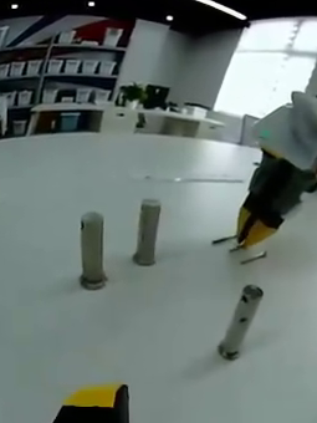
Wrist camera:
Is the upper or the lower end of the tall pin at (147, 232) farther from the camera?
Lower
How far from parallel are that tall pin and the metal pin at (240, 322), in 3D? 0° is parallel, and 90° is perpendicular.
2°
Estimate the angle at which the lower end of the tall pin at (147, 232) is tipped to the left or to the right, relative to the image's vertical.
6° left
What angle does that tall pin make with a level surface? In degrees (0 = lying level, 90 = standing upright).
88°
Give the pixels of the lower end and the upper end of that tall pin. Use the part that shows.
(144, 265) and (151, 199)
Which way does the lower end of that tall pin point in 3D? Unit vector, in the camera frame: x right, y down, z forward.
[-0.12, 0.92, 0.38]
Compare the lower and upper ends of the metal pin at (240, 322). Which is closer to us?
Upper
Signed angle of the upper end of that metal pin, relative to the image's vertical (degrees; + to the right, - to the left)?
22
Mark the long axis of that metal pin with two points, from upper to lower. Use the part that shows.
(255, 285) and (226, 358)
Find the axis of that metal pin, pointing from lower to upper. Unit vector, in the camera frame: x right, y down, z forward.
[0.14, -0.91, -0.40]
